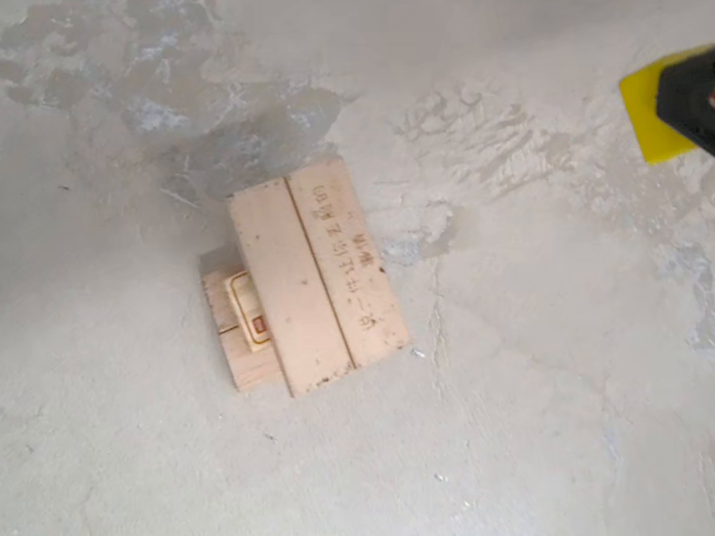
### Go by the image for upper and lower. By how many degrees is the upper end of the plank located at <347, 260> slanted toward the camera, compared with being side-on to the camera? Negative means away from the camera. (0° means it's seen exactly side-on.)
-6

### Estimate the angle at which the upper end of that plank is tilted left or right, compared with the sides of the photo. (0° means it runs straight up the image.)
20 degrees left

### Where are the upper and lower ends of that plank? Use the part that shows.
<312, 164> and <383, 358>

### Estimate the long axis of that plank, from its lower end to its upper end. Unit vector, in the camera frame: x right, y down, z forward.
x=-0.36, y=-0.93, z=0.08

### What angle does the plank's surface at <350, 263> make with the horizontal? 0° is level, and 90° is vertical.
1 degree

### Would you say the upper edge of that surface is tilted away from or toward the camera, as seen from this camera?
away

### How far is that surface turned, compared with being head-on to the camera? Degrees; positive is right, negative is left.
14

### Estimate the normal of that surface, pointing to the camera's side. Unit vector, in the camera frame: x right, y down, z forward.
x=0.24, y=-0.18, z=-0.95

